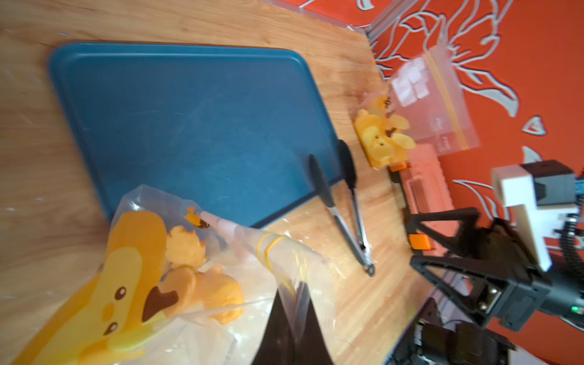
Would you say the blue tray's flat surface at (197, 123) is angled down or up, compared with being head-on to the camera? up
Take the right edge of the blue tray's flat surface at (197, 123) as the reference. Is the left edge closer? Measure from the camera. yes
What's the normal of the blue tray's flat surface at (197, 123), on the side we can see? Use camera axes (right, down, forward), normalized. (0.54, -0.22, -0.81)
